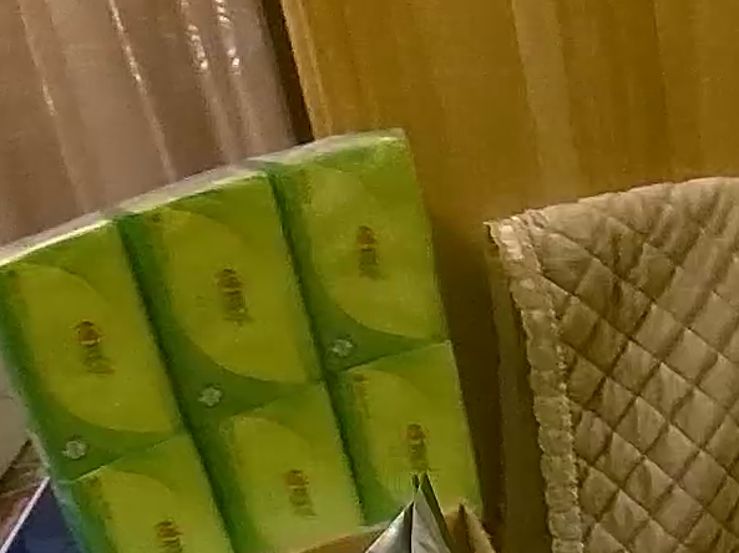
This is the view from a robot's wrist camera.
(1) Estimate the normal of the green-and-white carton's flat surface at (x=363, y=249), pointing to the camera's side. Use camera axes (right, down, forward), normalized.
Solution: (0.35, 0.13, -0.93)
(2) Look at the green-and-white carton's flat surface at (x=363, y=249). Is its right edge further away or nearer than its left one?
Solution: further away
